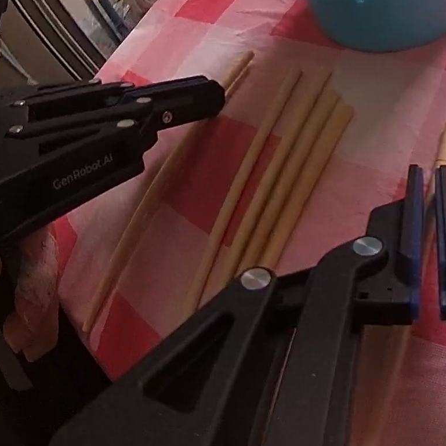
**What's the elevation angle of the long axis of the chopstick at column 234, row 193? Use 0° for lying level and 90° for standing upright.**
0°

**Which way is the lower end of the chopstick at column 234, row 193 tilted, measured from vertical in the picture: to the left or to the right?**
Left

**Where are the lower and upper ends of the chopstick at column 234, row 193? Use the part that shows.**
column 185, row 322 and column 298, row 68

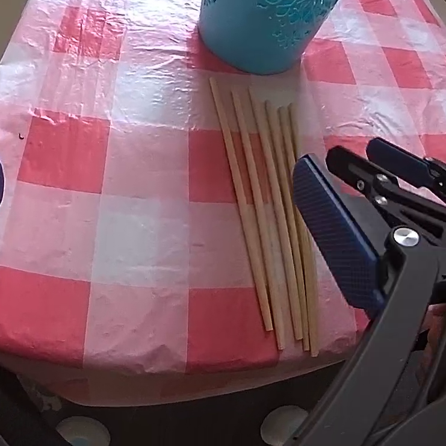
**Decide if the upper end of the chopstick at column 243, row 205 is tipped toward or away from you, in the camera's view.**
Away

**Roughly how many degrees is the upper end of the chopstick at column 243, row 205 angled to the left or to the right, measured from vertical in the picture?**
13° left

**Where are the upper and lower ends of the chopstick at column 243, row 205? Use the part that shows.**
column 211, row 77 and column 269, row 331

